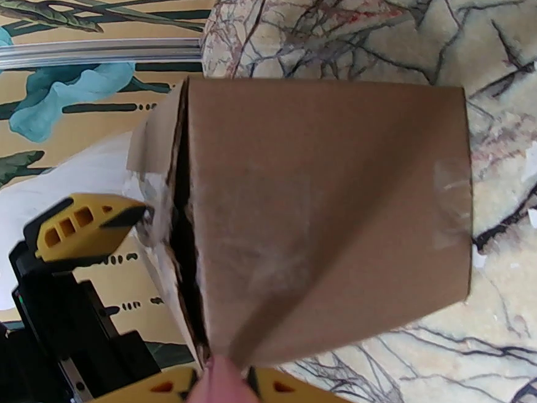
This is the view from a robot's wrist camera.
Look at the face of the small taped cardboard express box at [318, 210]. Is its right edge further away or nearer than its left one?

Further away

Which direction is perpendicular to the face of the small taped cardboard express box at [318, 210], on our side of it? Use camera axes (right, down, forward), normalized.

(0.43, 0.08, -0.90)

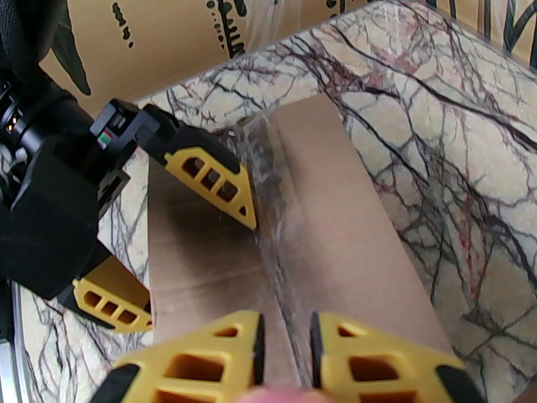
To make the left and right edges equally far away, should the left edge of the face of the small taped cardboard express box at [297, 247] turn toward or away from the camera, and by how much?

Turn it 14° toward the camera

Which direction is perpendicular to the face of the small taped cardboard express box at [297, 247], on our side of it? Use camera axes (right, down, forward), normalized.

(-0.24, -0.62, -0.75)

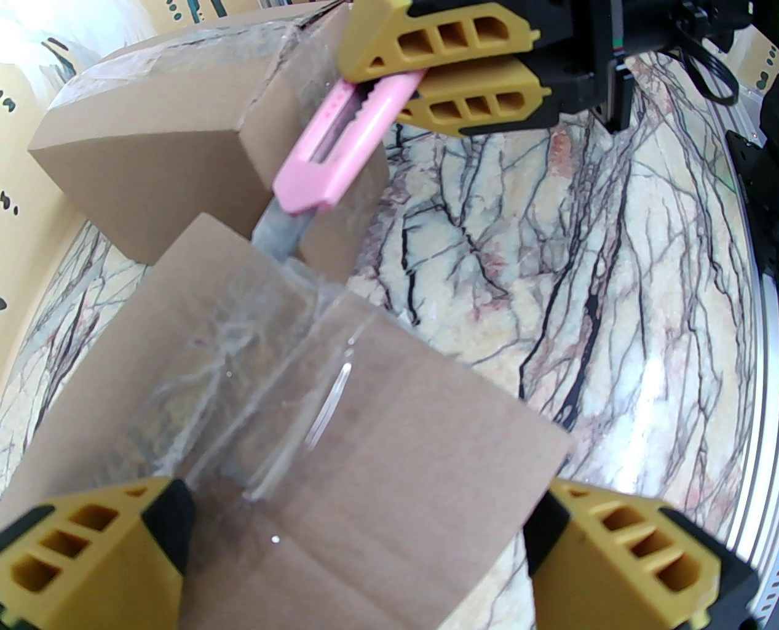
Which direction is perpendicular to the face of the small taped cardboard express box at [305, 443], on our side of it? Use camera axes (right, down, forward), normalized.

(-0.12, -0.38, -0.92)

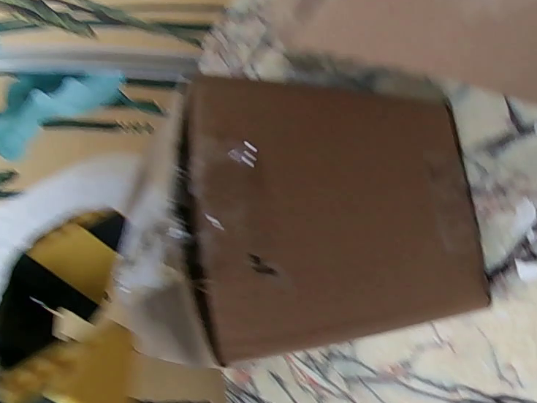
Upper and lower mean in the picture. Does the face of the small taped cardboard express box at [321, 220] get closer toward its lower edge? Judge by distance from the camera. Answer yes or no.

Yes

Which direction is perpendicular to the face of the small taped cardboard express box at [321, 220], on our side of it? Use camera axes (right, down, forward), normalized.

(0.39, -0.20, -0.90)

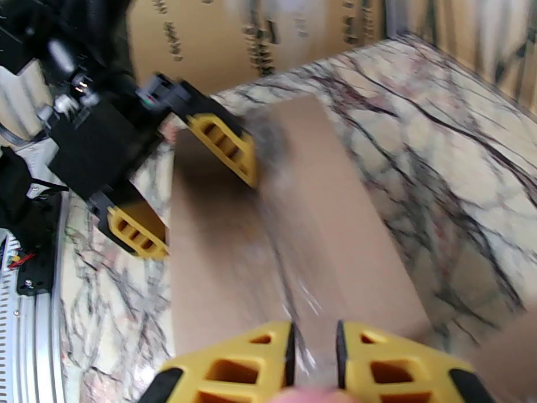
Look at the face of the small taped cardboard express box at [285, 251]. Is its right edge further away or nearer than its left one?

Nearer

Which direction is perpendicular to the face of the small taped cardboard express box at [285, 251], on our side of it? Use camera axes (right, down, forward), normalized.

(-0.18, -0.63, -0.76)

